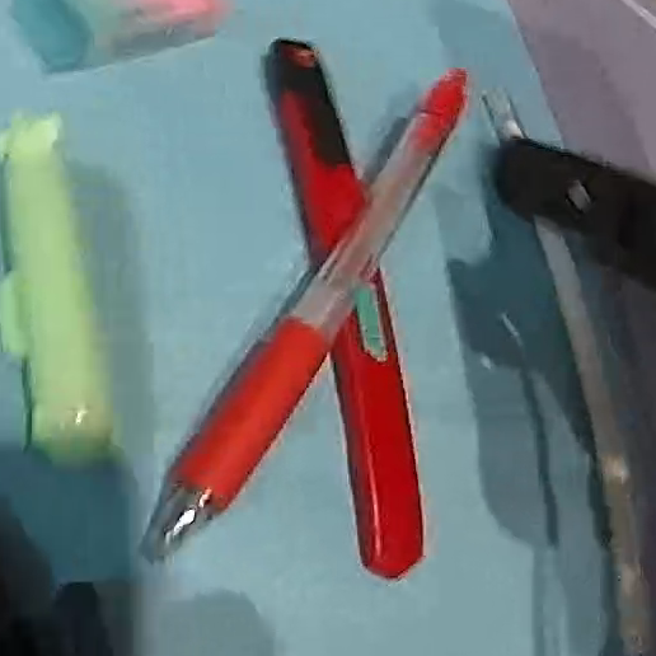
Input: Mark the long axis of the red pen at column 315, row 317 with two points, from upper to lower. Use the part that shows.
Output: column 462, row 71 and column 149, row 555
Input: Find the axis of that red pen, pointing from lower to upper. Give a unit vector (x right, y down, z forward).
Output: [0.44, -0.67, 0.60]
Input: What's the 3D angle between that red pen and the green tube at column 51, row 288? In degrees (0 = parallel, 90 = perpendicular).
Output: 47 degrees
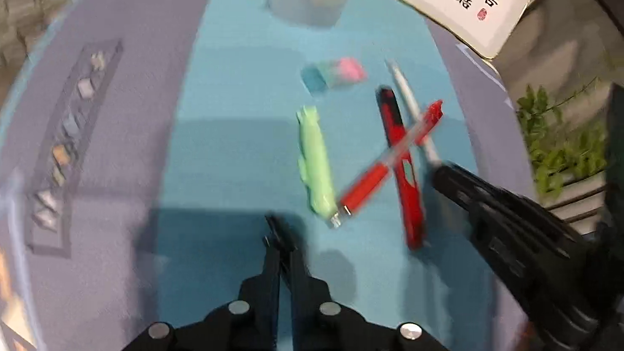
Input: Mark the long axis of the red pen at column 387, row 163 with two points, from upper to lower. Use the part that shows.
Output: column 443, row 101 and column 328, row 222
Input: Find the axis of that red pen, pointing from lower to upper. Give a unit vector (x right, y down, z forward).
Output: [0.70, -0.60, 0.39]
